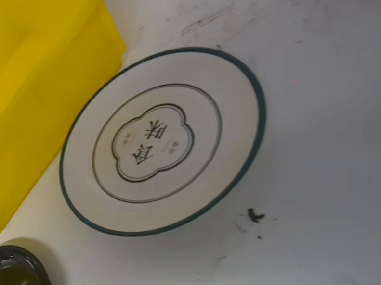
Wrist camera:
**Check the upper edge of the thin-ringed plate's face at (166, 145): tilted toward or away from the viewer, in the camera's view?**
Away

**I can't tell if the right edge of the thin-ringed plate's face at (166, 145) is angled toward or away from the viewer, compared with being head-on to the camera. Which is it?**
Toward

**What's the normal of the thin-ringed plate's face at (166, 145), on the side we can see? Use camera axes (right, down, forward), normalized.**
x=-0.27, y=-0.49, z=-0.83

